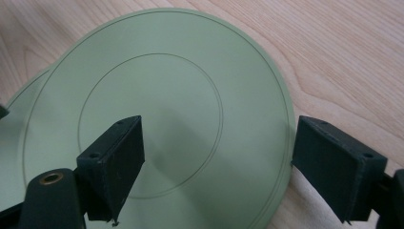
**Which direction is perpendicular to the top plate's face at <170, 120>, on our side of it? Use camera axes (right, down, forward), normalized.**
(-0.08, -0.28, -0.96)

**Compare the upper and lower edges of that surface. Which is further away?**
the upper edge

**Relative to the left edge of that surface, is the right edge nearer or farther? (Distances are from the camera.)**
nearer

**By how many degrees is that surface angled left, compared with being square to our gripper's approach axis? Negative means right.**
6

